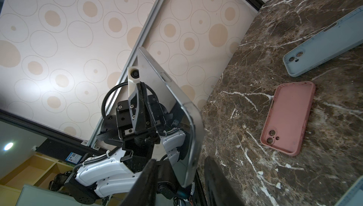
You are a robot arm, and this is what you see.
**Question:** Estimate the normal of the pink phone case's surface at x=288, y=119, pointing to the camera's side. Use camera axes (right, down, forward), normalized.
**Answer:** (-0.85, -0.44, -0.27)

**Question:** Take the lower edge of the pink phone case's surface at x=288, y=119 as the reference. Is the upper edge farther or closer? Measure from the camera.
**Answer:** Farther

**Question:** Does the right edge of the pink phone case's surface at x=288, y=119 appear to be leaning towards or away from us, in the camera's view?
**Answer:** Towards

